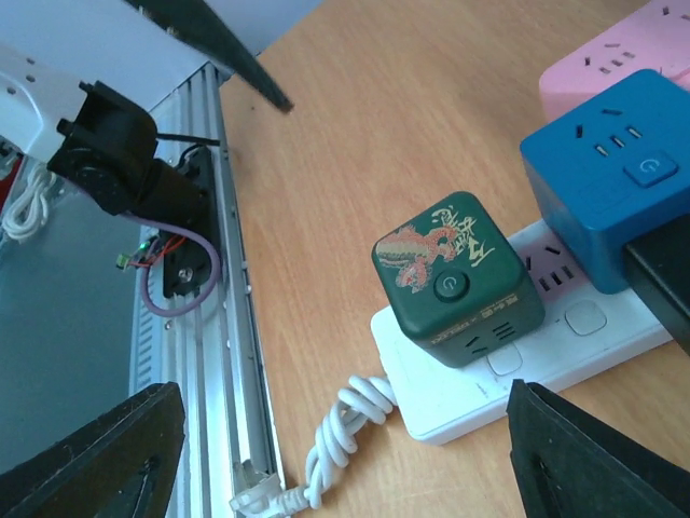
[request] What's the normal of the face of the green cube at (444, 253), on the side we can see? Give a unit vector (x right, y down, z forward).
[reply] [-0.50, -0.42, -0.76]
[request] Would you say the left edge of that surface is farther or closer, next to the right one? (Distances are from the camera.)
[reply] farther
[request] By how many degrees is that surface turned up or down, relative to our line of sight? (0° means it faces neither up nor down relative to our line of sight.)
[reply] up by 27°
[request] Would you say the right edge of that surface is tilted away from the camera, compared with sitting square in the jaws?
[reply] no
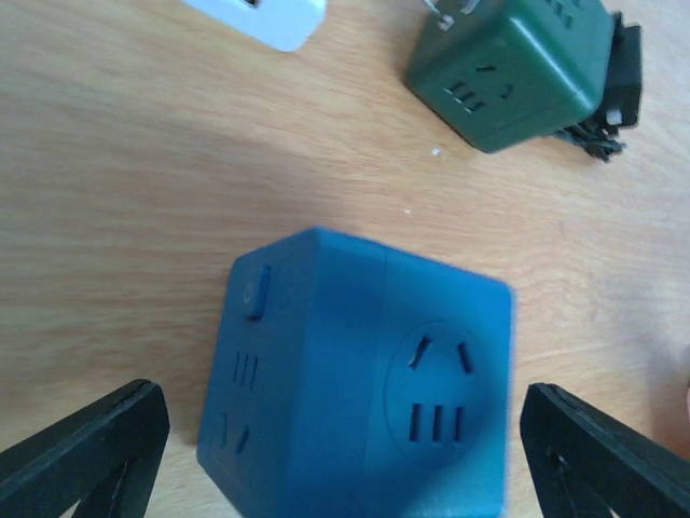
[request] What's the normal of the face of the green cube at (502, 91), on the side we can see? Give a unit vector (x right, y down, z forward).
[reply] [-0.34, 0.88, -0.35]
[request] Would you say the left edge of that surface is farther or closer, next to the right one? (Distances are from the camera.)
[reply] farther
